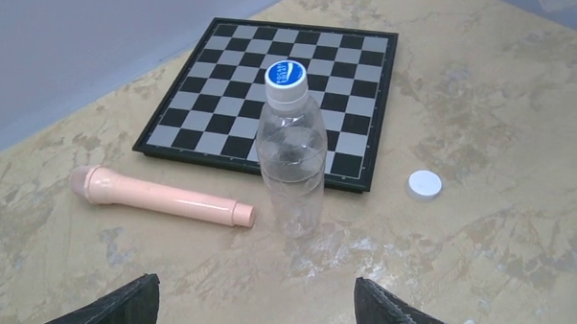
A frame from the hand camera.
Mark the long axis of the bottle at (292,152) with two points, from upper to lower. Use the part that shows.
(285,60) and (299,237)
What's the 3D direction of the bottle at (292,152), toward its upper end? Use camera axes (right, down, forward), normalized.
x=-0.07, y=-0.71, z=-0.70
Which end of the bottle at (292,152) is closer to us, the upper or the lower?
Upper.
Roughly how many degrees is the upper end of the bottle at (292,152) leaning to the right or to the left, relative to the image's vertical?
5 degrees left.
